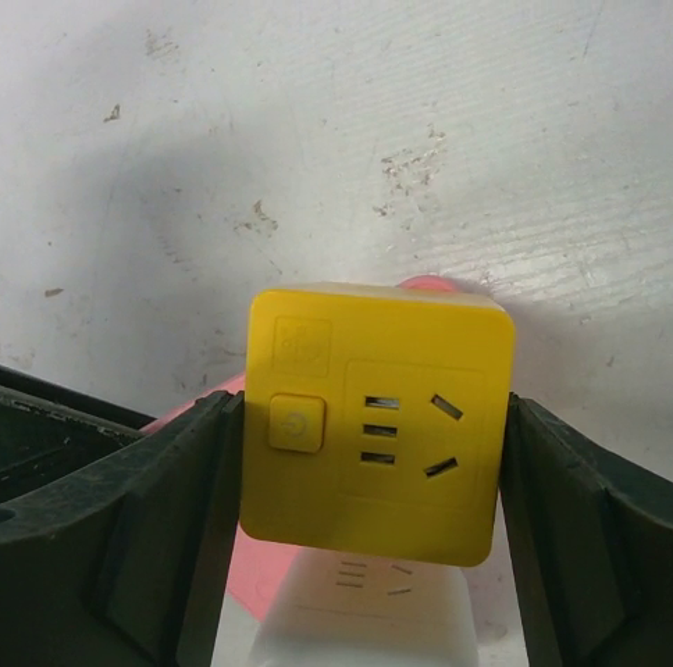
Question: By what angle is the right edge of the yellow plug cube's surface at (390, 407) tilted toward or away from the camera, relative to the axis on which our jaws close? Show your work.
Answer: Normal (right, down, forward): (-0.19, 0.06, -0.98)
Line between the fingertips: (1.00, 0.00, -0.07)
Result: 7° toward.

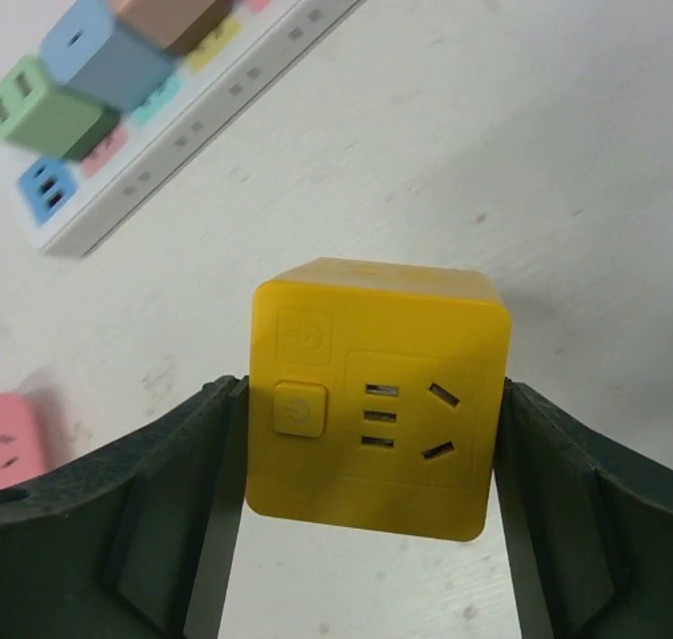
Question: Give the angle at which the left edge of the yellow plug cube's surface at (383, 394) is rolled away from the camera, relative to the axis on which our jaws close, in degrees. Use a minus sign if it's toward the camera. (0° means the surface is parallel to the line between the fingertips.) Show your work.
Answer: Normal (right, down, forward): (-0.19, 0.18, -0.96)
Line between the fingertips: (1.00, 0.00, -0.07)
Result: 7

